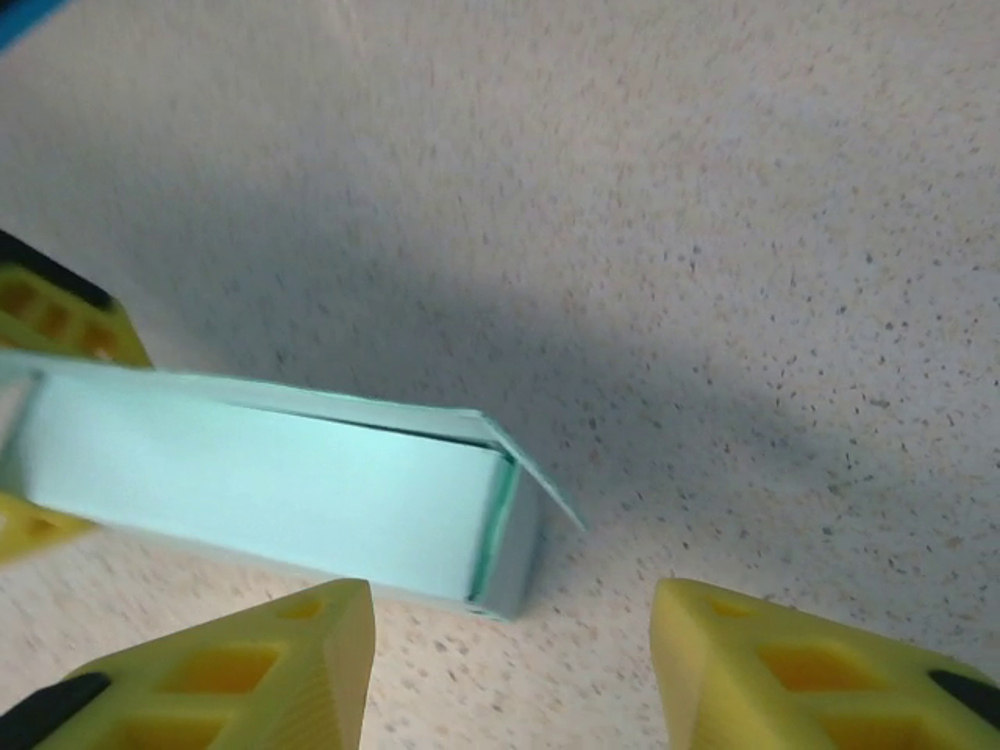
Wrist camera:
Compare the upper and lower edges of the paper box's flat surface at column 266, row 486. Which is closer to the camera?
lower
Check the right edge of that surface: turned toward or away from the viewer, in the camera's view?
toward
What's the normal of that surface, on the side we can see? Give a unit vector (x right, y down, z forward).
x=-0.13, y=-0.35, z=-0.93
